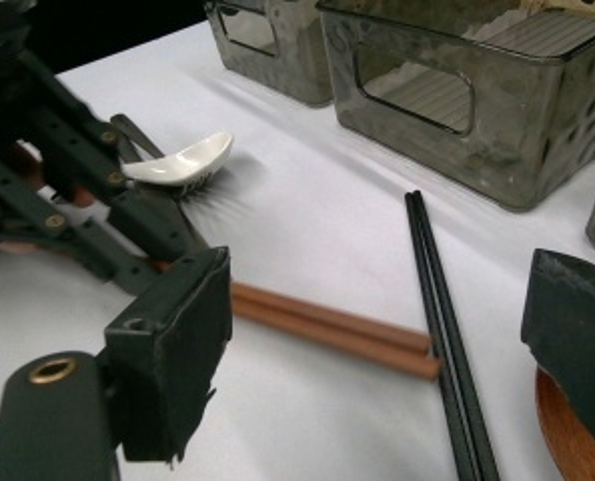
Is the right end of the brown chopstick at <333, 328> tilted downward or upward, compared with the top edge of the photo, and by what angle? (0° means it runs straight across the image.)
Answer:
18° down
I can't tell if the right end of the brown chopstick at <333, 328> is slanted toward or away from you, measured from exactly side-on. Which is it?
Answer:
toward
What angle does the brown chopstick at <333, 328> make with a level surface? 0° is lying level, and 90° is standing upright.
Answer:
3°
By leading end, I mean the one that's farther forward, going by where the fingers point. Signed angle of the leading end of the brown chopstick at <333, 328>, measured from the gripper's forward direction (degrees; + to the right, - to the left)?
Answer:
-66
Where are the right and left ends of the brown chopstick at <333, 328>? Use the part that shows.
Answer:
<439, 362> and <229, 295>
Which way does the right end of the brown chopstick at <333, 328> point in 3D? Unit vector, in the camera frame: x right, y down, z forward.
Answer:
x=0.88, y=0.22, z=-0.43
